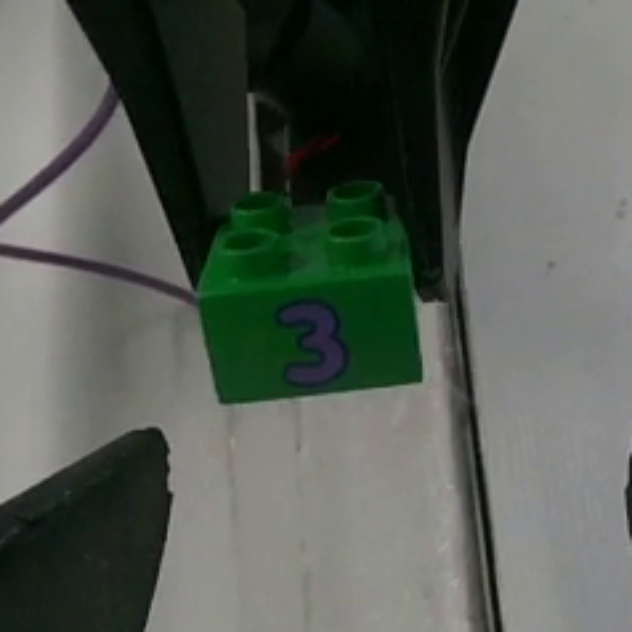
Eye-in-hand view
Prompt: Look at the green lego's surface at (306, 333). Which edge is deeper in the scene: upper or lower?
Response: Lower.

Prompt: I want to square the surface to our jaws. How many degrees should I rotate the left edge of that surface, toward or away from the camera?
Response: Turn it 5 degrees away from the camera.

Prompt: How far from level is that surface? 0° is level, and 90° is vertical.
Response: 63 degrees.

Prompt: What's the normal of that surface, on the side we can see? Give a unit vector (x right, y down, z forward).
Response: [-0.02, 0.51, -0.86]

